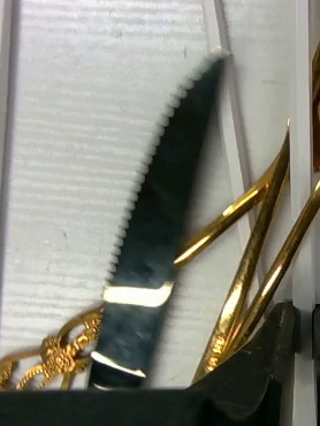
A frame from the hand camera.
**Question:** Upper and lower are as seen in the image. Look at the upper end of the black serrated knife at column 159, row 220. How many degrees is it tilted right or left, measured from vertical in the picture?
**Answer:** right by 16°

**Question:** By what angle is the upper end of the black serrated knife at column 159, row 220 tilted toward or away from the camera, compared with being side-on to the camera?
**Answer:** toward by 20°

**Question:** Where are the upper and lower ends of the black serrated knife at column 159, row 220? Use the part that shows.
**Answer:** column 208, row 52 and column 111, row 390

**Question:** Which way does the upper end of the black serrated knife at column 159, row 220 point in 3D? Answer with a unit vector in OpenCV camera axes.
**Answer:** x=0.26, y=-0.92, z=-0.29

